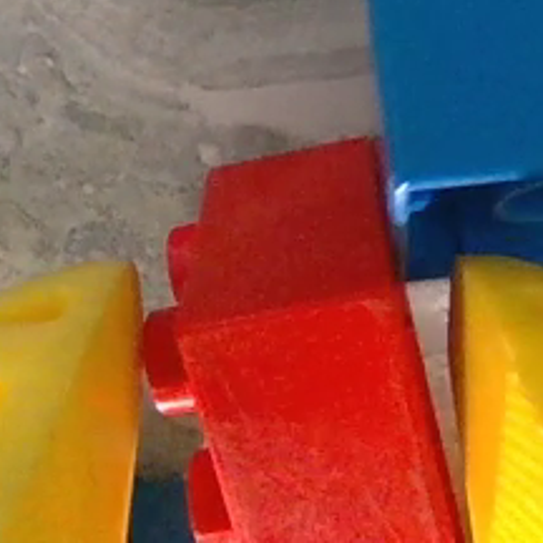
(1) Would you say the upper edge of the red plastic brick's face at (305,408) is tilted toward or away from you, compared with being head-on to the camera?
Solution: Toward
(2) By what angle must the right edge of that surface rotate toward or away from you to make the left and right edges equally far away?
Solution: Turn it 6 deg away from me
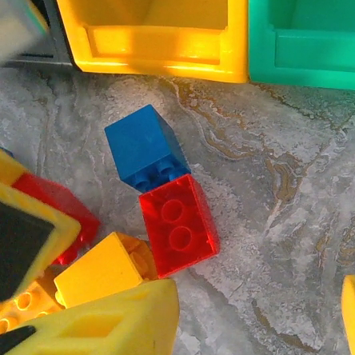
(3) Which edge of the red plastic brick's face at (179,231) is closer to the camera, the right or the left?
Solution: Right
